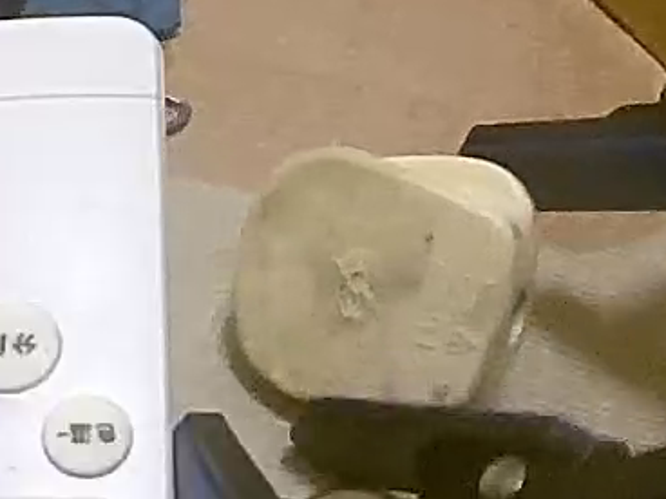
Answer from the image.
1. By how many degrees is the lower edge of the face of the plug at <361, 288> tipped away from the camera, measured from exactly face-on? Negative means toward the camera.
4
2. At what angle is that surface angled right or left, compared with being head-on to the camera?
Left by 21°.
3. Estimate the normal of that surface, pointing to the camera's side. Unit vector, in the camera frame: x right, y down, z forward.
[-0.38, 0.03, -0.93]
